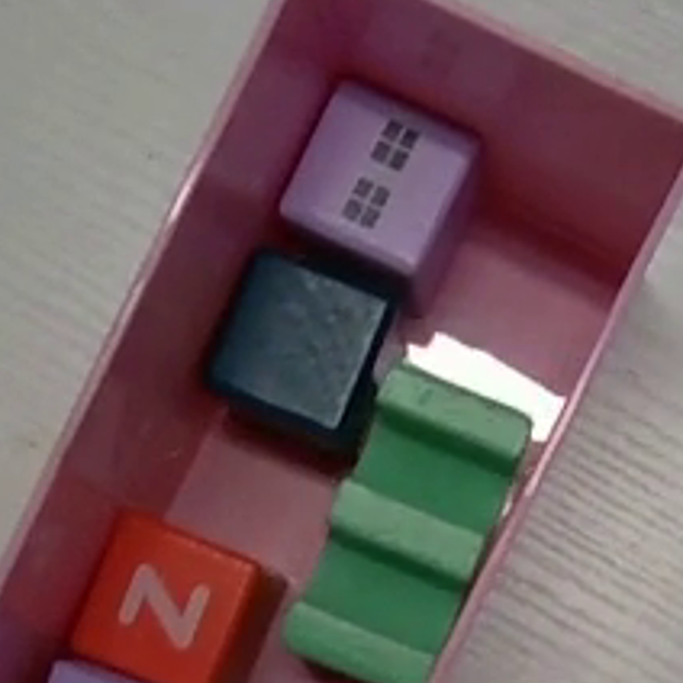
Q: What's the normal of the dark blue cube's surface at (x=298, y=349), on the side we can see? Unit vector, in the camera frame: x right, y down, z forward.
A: (-0.08, -0.24, -0.97)
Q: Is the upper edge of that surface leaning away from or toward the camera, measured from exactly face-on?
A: Away
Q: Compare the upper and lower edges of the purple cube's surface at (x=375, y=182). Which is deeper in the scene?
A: Upper
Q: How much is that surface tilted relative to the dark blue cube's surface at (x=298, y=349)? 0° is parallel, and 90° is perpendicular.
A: 1°
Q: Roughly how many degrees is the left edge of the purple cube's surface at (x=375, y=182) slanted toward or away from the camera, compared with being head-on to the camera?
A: Away by 3°
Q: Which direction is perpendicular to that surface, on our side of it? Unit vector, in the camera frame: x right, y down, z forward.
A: (-0.08, -0.26, -0.96)
